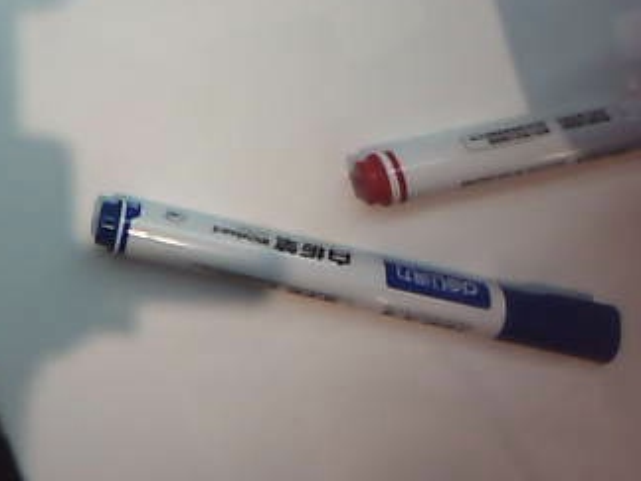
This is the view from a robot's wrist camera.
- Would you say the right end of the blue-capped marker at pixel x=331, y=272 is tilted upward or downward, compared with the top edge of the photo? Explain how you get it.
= Ends: right x=620, y=337; left x=93, y=217
Result: Downward
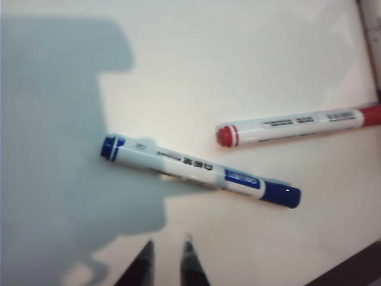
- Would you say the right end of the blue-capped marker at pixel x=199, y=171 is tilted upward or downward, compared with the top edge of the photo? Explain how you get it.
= Ends: right x=299, y=200; left x=103, y=144
Result: Downward
